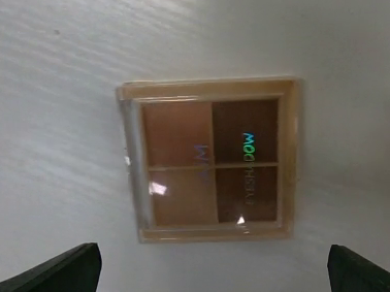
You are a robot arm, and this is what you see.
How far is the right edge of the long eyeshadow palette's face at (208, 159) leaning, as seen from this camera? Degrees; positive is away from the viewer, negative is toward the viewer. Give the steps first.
Normal (right, down, forward): [-0.10, 0.30, -0.95]
Result: -4

